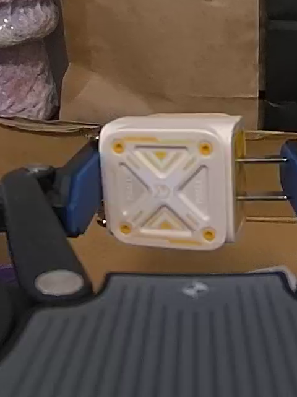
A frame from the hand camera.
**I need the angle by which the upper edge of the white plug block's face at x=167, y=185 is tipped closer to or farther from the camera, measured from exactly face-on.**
Closer to the camera by 18°.

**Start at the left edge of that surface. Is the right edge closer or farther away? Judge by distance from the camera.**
Closer.

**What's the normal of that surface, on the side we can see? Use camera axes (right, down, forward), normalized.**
(-0.31, 0.32, -0.90)

